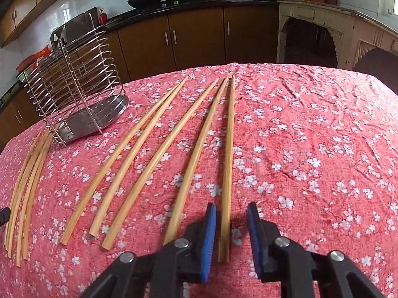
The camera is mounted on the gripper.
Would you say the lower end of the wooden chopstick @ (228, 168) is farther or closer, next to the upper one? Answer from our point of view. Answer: closer
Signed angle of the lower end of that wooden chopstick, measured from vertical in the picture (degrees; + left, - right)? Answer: 3
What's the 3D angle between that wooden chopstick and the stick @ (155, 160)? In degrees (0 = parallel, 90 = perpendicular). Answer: 15 degrees
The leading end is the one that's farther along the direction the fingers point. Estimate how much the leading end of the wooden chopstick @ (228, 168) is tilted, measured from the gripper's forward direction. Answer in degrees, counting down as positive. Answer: -37
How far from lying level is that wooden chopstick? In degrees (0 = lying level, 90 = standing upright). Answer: 0 degrees
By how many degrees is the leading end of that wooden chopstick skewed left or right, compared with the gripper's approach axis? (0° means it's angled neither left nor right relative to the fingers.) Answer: right by 2 degrees
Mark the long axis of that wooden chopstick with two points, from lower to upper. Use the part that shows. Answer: (223, 261) and (233, 75)
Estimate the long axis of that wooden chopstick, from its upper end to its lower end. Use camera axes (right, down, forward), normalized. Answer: (-0.14, 0.73, -0.67)
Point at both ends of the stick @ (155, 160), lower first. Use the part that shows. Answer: (105, 248) and (217, 79)
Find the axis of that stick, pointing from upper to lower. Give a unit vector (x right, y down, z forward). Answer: (-0.39, 0.69, -0.60)
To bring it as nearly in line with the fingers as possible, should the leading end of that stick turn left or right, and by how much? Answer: turn it left by 20 degrees
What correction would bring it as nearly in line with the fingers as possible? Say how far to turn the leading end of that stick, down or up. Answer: turn it down by 36 degrees
